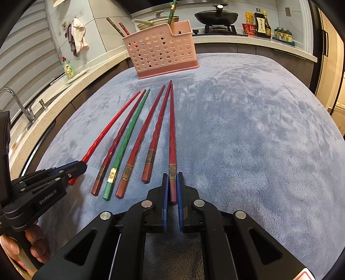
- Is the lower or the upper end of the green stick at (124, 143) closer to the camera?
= lower
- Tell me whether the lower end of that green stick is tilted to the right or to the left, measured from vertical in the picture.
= left
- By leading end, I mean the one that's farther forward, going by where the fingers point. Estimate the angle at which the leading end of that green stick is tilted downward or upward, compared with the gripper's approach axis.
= 34 deg up
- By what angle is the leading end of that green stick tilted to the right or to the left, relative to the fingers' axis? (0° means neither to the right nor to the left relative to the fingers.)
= 5 deg right
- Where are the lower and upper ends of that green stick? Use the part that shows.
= (105, 200) and (150, 89)
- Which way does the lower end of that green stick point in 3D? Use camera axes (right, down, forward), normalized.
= [-0.08, 0.73, -0.68]
